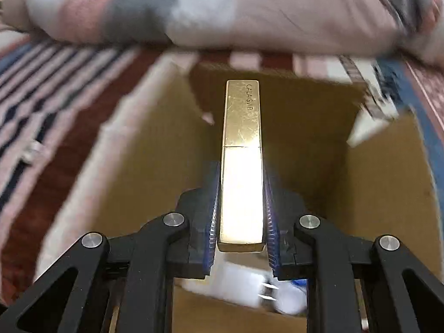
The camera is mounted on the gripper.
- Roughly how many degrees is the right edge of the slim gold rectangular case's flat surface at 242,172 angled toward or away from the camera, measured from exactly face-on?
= 1° toward.
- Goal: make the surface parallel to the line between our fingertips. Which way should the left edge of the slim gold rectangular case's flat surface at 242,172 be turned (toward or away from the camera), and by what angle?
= Turn it 2° toward the camera.
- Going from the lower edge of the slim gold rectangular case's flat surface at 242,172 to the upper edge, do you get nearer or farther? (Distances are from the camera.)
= Farther.
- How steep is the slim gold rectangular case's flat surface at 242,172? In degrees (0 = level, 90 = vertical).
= 4°.
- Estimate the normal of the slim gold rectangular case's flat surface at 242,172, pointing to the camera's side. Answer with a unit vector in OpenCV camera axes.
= x=-0.08, y=-0.58, z=-0.81
